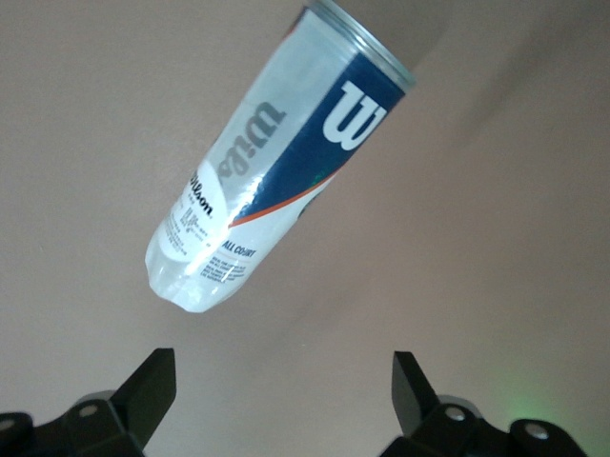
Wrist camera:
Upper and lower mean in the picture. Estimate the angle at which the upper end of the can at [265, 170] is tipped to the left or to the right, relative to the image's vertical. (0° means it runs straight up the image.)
right by 38 degrees

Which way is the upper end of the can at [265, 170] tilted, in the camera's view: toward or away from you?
toward

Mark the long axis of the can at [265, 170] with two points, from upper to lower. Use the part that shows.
[370, 34] and [166, 300]

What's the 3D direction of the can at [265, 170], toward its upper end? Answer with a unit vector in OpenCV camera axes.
(0.62, -0.69, -0.38)

